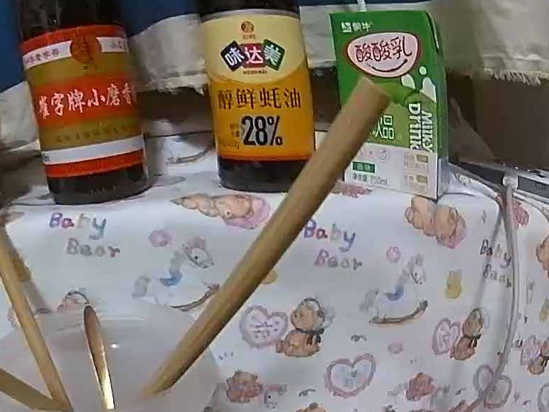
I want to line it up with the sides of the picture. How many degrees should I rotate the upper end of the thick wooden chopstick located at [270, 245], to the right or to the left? turn it left by 36°
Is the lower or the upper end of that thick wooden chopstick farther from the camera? lower
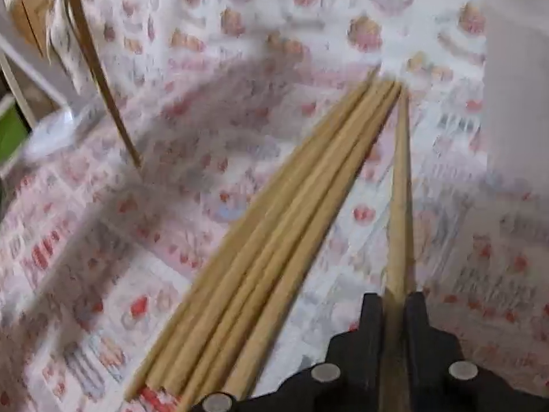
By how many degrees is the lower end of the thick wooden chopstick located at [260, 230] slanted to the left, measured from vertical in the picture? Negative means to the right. 33
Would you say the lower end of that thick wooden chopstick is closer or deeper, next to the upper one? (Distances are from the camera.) closer
